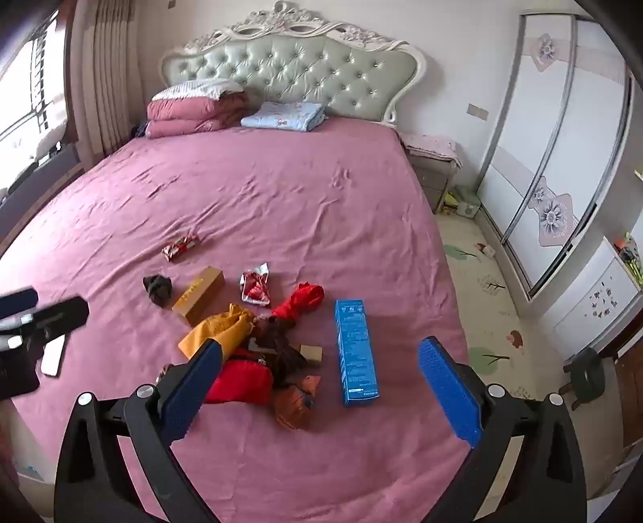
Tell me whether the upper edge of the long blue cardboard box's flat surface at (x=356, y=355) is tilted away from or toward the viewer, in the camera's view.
away
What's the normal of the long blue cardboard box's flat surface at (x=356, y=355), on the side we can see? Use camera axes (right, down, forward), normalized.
(0.02, -0.72, -0.69)
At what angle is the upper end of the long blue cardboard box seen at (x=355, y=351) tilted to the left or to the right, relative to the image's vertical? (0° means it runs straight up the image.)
7° left
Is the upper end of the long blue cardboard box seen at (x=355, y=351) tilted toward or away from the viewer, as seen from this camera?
away
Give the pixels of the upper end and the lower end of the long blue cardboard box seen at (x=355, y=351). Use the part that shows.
(x=347, y=299) and (x=361, y=403)
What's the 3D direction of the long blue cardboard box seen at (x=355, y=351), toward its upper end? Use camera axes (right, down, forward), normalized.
(-0.05, -0.70, 0.71)
